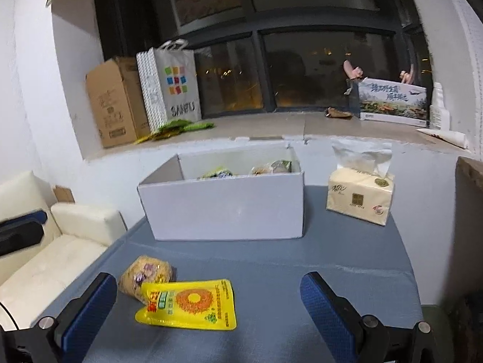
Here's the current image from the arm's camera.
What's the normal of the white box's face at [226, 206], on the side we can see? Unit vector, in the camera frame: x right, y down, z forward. x=-0.10, y=0.40, z=-0.91
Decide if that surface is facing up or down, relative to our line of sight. Down
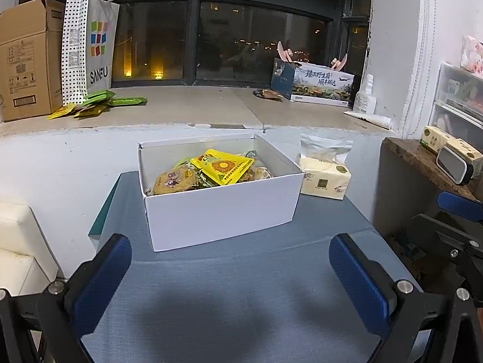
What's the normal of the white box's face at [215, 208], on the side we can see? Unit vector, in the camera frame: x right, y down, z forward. x=0.41, y=0.52, z=-0.75
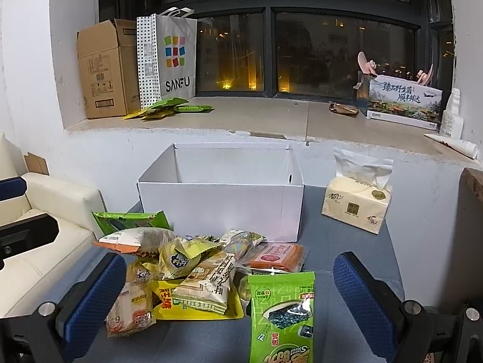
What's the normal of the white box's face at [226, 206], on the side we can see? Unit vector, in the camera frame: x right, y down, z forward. x=-0.07, y=0.48, z=-0.88
